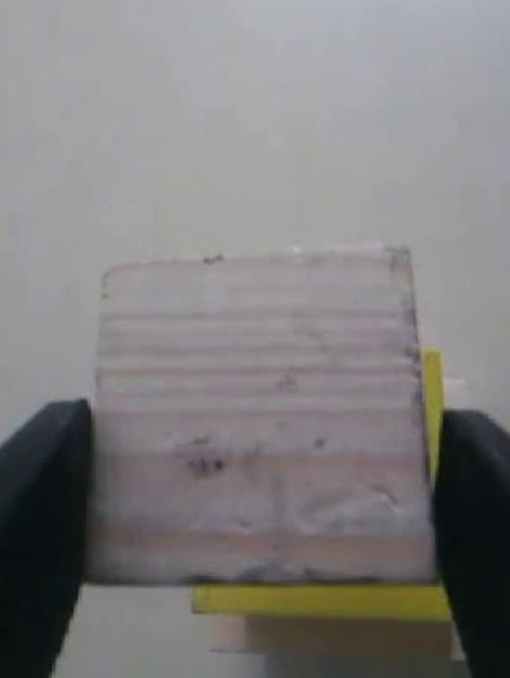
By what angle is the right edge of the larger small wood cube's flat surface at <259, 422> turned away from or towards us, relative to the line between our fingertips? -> 10° towards.
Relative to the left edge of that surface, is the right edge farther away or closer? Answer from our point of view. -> Closer.
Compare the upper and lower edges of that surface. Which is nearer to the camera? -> Lower.
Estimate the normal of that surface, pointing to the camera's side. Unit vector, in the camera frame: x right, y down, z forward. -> x=-0.19, y=-0.24, z=-0.95
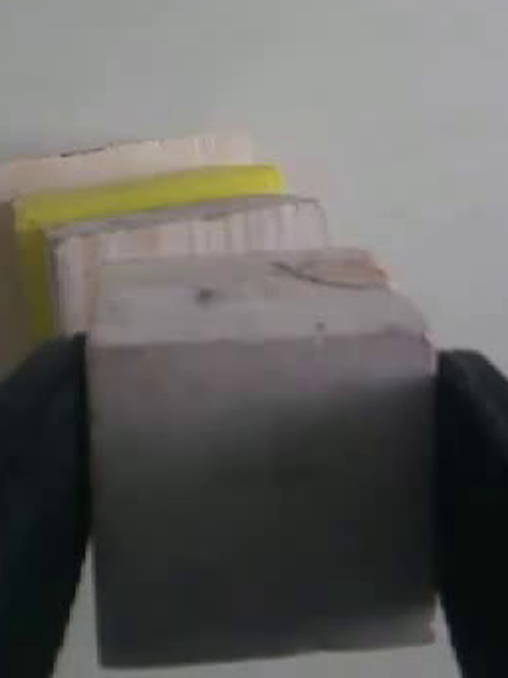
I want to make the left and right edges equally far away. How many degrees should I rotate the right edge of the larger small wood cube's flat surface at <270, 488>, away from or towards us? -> Turn it 5° towards us.
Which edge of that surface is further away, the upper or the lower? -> Lower.
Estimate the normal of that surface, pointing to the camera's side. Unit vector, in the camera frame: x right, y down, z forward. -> x=0.07, y=0.27, z=-0.96
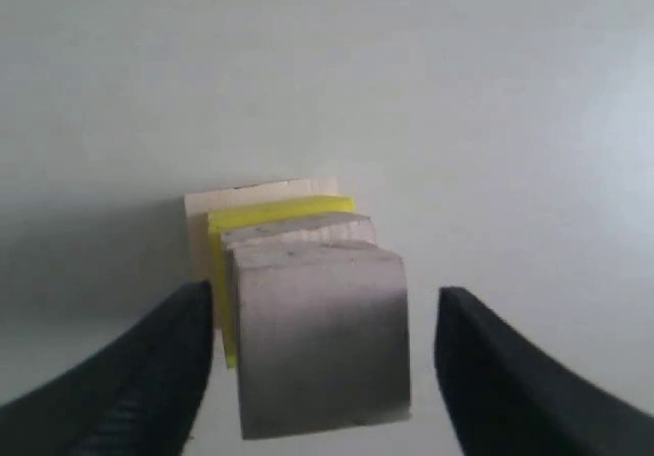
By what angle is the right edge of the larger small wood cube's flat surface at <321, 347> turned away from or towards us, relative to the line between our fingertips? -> 10° away.
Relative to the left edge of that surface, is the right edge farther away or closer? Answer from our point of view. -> Farther away.
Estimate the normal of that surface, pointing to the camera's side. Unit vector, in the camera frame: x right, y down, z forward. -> x=0.18, y=0.06, z=-0.98
